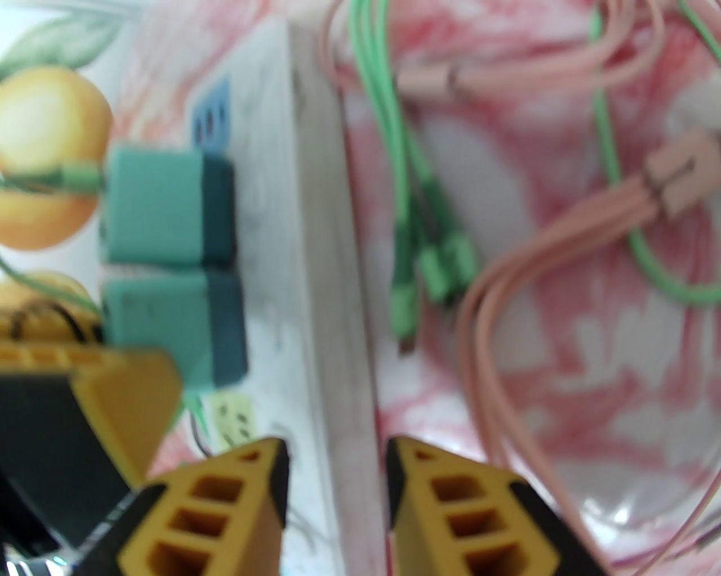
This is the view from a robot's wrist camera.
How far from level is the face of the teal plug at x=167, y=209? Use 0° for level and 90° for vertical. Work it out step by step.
Normal (right, down, forward): [0.58, -0.04, -0.81]
Up: [-0.63, 0.06, -0.77]
Result: 75°
